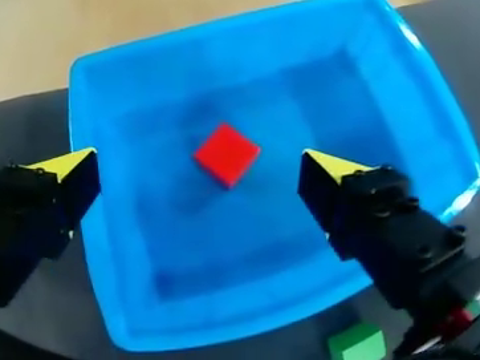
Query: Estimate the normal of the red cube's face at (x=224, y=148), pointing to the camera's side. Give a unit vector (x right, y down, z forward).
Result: [0.13, 0.00, -0.99]
